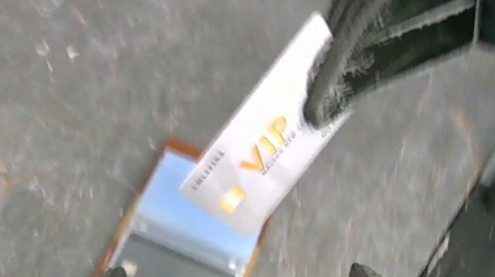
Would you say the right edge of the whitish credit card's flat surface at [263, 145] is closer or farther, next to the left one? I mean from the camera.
Farther

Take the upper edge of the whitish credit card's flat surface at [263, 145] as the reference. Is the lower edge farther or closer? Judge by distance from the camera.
Farther

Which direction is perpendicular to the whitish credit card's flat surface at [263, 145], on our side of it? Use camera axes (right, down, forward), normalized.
(0.53, 0.32, -0.78)

